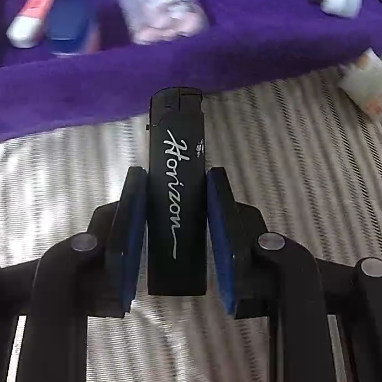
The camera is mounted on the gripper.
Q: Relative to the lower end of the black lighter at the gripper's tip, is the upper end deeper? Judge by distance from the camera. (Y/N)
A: Y
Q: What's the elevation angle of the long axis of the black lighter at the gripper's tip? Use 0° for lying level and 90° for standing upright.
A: 4°
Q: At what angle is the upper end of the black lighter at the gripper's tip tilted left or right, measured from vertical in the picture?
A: 0°
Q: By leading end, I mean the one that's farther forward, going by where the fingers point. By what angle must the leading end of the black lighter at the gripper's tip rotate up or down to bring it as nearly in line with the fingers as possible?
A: Turn it down by 48°
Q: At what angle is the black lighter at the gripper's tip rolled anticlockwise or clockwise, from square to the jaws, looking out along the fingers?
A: 0°
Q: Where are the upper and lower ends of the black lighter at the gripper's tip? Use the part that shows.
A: 178,87 and 179,296
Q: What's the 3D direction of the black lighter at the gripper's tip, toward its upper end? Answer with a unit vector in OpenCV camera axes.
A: x=-0.01, y=-0.99, z=0.17
